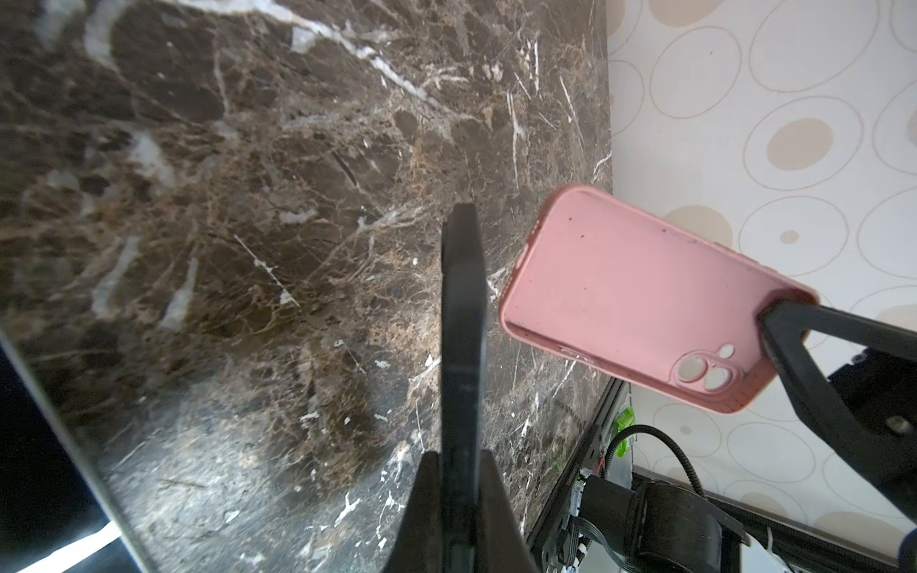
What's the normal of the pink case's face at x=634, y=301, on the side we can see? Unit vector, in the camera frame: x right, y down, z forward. [0.05, 0.39, -0.92]
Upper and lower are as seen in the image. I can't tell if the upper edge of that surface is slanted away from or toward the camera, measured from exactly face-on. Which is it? Toward.
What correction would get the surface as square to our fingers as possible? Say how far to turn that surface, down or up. Turn it 4° down.
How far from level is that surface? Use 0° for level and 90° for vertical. 50°.
